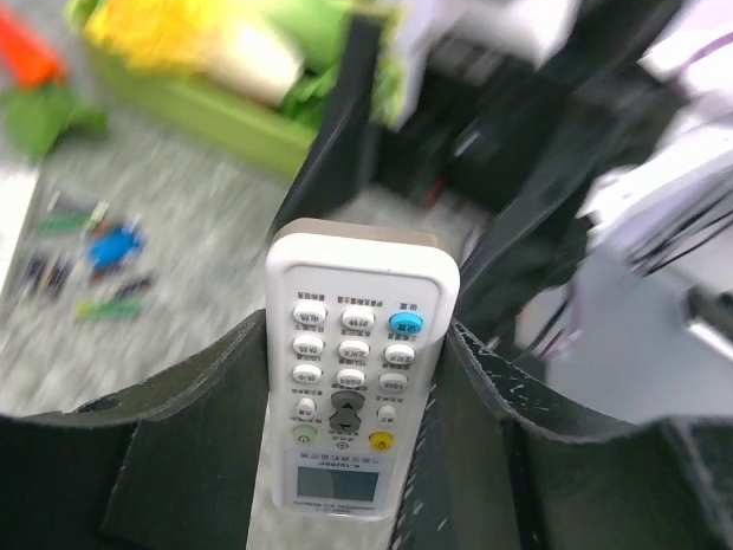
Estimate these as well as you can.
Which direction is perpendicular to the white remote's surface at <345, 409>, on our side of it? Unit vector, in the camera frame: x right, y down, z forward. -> x=-0.03, y=0.53, z=-0.85
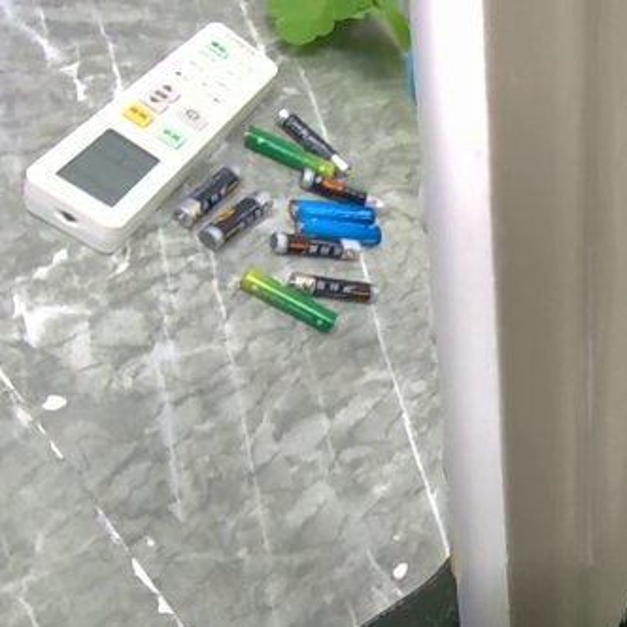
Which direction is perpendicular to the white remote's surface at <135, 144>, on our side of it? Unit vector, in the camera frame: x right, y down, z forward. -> x=0.35, y=-0.54, z=-0.77
